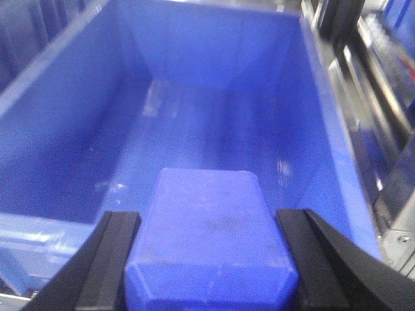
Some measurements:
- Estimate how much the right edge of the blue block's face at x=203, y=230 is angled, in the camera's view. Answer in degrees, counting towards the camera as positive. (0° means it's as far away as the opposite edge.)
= -2
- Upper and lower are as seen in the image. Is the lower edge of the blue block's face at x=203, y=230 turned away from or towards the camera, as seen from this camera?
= Towards the camera
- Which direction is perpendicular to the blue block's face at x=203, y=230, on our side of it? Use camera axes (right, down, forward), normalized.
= [0.03, -0.91, -0.41]
